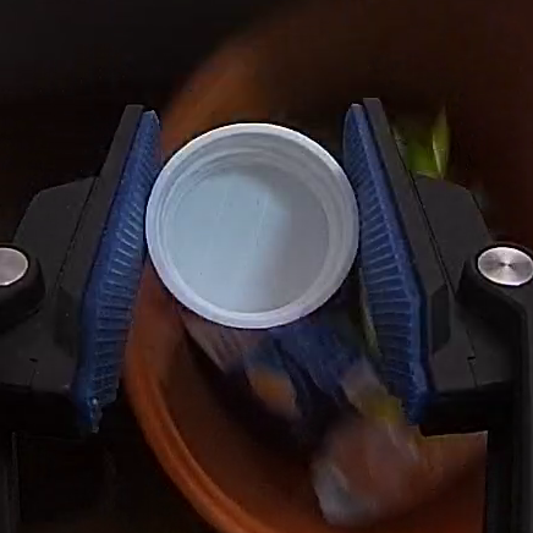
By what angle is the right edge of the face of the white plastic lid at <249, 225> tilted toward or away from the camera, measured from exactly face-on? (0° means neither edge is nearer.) 2° toward.
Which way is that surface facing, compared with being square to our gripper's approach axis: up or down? Up.
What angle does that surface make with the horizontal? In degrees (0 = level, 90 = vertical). 13°.
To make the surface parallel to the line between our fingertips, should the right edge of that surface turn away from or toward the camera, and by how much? Turn it 3° away from the camera.
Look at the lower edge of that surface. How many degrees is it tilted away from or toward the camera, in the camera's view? 5° away.
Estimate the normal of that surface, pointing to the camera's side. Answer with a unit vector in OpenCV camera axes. (-0.02, 0.13, -0.99)
